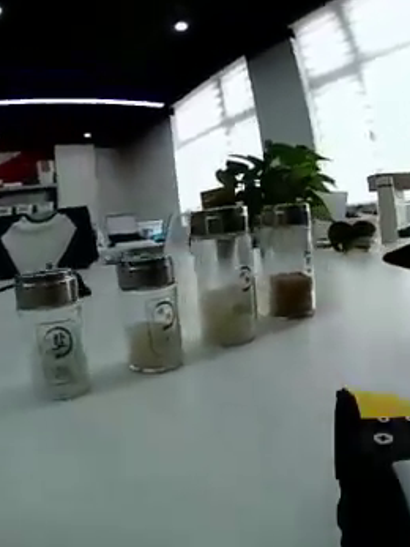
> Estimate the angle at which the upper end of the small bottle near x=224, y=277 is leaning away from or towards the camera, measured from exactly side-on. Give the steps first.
Ends: upper x=215, y=208; lower x=232, y=345
Axis, lower to upper (right, down, forward): x=-0.13, y=-0.99, z=-0.10
Result: 7 degrees towards the camera
